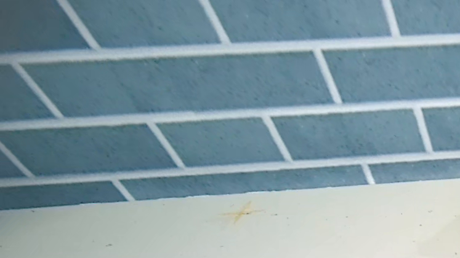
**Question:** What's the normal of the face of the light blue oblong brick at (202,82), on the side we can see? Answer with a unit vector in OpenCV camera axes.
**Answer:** x=-0.42, y=0.44, z=-0.79

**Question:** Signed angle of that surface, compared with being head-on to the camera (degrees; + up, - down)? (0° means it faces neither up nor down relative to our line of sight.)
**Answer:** -26

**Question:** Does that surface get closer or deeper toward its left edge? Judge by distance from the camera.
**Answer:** Deeper.

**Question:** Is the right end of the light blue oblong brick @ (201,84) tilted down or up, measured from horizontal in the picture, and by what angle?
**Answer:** Up by 5°.

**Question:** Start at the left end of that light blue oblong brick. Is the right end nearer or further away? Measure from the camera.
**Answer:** Nearer.

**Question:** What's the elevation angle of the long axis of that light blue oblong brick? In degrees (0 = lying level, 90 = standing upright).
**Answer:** 2°.

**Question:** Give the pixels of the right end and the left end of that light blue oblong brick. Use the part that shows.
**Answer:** (323,74) and (44,96)

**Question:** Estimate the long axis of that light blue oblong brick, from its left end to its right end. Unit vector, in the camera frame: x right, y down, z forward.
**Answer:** x=0.80, y=-0.22, z=-0.56

